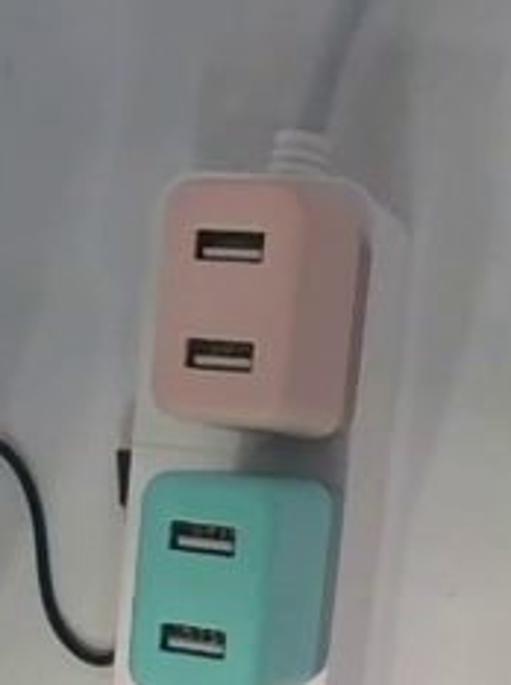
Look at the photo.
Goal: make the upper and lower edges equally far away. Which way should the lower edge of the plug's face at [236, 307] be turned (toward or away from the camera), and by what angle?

Turn it 8 degrees away from the camera

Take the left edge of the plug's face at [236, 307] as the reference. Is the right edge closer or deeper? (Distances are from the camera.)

Closer

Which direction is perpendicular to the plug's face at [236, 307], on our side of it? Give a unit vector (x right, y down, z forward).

x=-0.35, y=-0.10, z=-0.93

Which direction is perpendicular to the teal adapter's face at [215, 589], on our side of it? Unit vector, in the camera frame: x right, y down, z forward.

x=-0.35, y=-0.13, z=-0.93

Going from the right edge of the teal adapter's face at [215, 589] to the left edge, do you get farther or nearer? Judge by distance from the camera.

Farther

